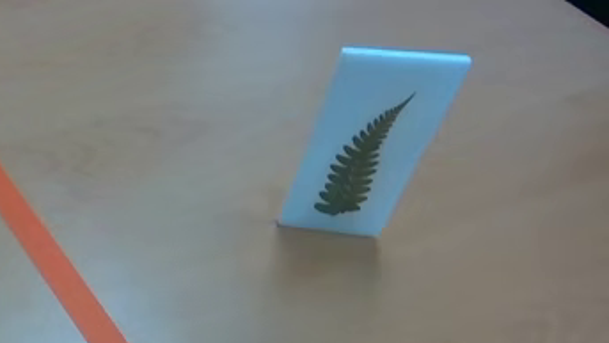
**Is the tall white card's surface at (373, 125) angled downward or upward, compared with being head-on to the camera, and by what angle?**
34° down.

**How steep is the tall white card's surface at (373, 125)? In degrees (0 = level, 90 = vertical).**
86°.

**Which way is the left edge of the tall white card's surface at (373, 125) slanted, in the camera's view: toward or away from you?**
Toward.

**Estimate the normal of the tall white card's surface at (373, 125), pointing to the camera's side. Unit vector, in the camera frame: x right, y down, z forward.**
(0.17, 0.58, -0.80)

